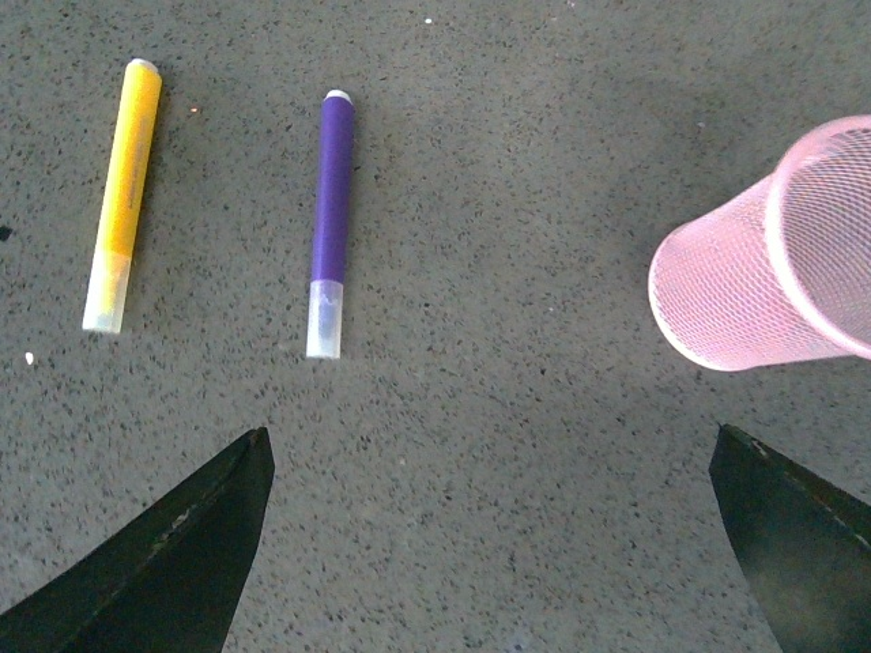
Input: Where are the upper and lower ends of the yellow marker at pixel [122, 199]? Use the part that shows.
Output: [145, 61] and [100, 331]
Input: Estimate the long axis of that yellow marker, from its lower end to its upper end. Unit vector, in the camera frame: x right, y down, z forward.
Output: (0.07, -0.98, 0.16)
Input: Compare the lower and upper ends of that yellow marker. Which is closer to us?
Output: Lower
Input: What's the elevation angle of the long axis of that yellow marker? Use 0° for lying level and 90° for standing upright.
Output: 3°
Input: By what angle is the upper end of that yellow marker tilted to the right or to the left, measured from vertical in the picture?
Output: 9° right
